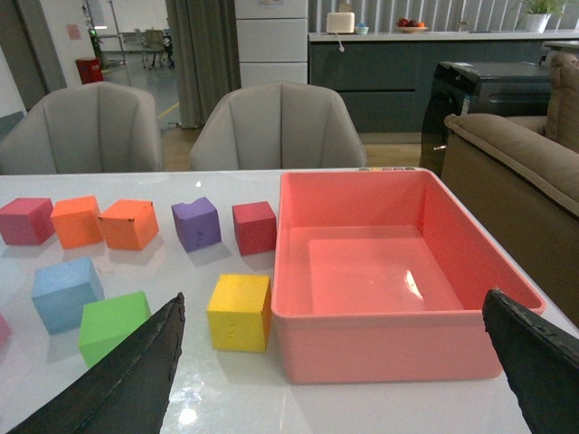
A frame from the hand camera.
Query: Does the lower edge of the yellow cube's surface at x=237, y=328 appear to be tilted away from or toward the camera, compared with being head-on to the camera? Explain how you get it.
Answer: Normal (right, down, forward): [-0.13, 0.51, -0.85]
Result: Away.
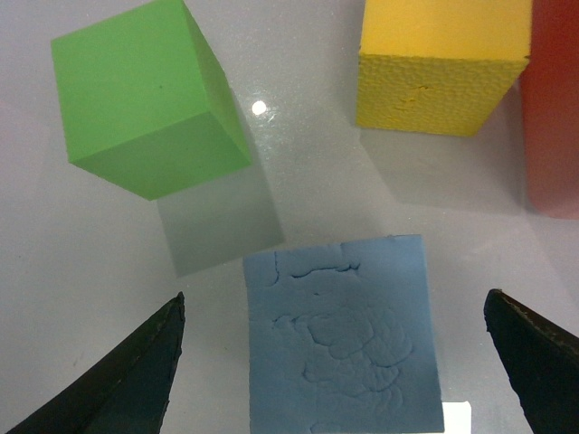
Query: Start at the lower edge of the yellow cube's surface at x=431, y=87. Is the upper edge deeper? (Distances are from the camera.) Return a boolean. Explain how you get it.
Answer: Normal (right, down, forward): [-0.20, 0.96, -0.18]
Result: False
